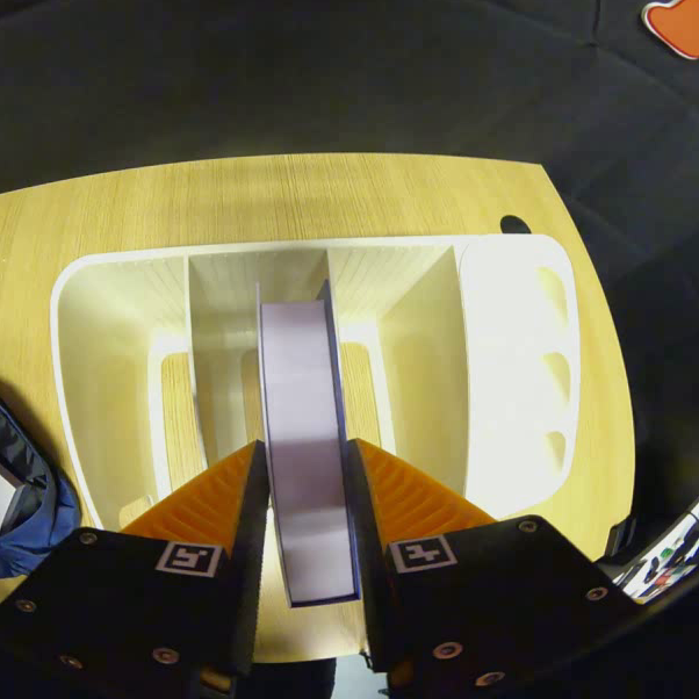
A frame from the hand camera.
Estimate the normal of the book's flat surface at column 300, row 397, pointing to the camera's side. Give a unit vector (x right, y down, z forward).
x=0.24, y=-0.17, z=-0.96
